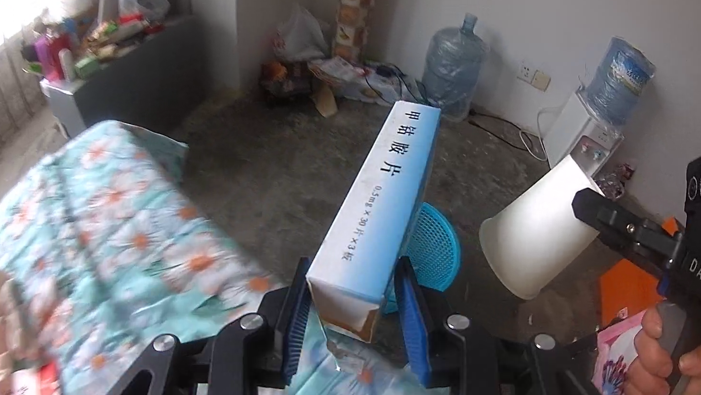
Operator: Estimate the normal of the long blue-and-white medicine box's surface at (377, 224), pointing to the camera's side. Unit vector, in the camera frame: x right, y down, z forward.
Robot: (-0.11, -0.66, -0.75)
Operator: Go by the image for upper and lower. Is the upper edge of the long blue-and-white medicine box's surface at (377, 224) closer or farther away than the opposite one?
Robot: Farther away
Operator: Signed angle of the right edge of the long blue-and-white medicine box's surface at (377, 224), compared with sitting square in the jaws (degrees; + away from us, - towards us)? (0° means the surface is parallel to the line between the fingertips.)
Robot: -7
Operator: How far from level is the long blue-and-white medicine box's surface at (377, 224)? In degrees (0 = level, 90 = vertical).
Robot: 16 deg
